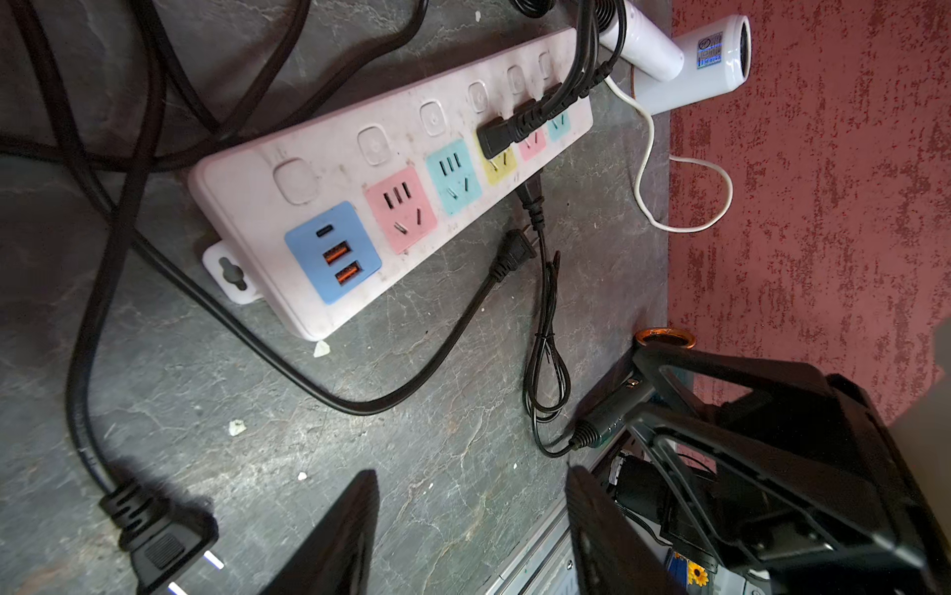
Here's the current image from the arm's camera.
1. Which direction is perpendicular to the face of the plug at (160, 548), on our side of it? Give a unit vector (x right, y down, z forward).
(0.69, -0.04, -0.72)
